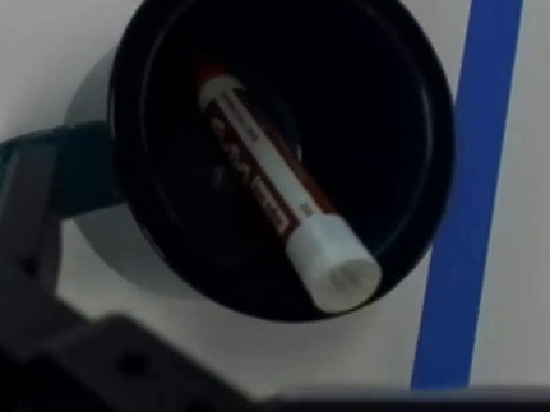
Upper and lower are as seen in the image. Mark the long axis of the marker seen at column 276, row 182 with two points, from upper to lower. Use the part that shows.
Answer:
column 198, row 65 and column 359, row 305
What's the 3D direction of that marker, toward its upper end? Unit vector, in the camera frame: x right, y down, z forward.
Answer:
(-0.40, -0.62, 0.67)
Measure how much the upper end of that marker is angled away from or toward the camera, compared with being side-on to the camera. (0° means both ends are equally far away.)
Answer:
45° away from the camera.
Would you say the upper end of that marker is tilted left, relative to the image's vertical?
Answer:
Yes.
